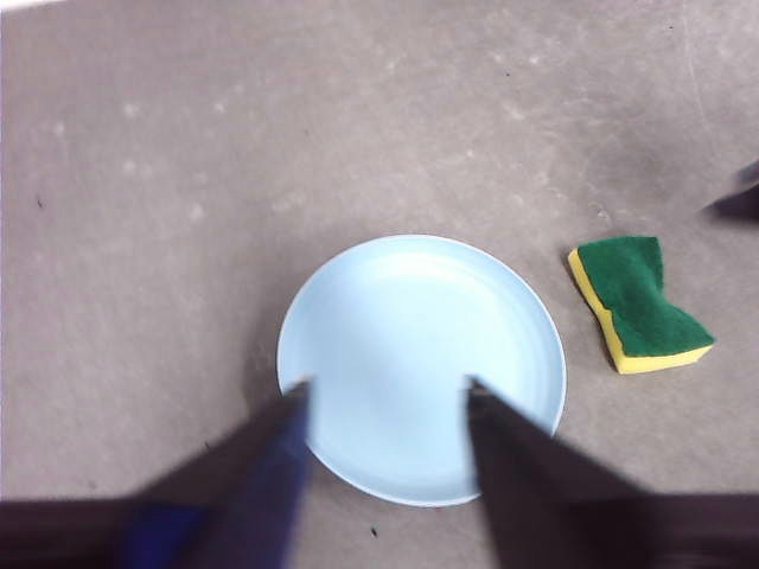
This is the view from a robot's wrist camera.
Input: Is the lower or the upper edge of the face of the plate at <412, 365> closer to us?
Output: lower
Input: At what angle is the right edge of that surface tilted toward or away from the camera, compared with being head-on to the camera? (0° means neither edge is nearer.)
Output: 5 degrees away
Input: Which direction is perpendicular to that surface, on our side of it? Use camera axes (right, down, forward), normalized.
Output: x=0.03, y=-0.49, z=-0.87
